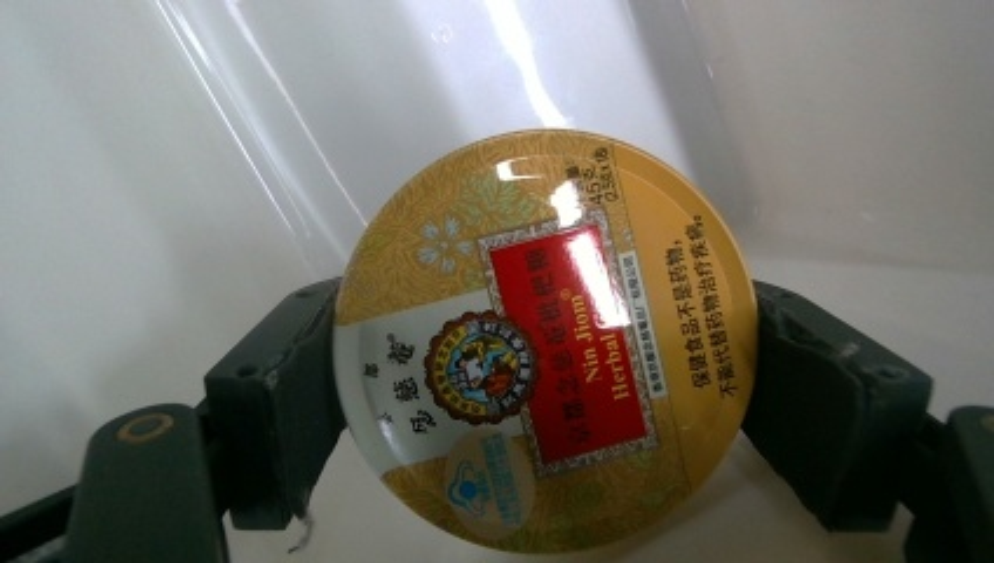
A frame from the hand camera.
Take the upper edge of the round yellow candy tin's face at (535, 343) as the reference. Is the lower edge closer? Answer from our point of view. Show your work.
Normal (right, down, forward): [0.06, 0.14, -0.99]
Result: no
